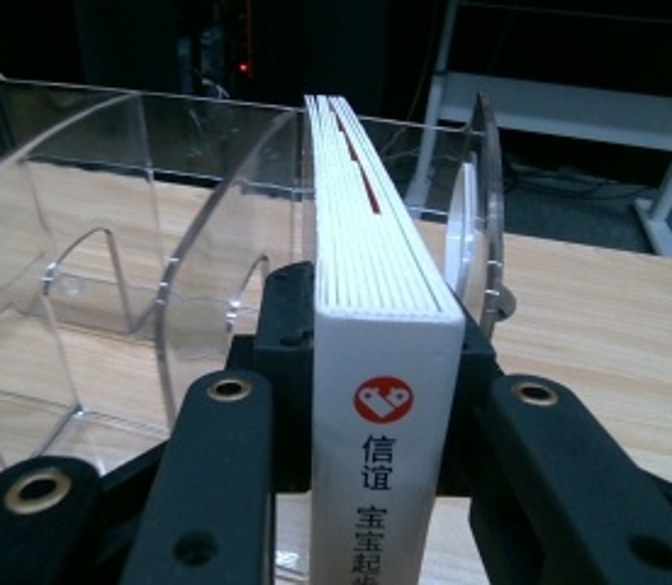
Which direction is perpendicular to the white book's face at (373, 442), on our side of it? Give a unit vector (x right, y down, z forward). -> (0.07, 0.42, -0.90)
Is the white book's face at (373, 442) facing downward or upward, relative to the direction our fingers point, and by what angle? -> 7° down
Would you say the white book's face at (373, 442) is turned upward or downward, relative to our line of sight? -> down
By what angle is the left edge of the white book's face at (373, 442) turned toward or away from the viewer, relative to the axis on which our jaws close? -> 1° toward
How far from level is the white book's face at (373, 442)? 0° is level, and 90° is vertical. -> 76°
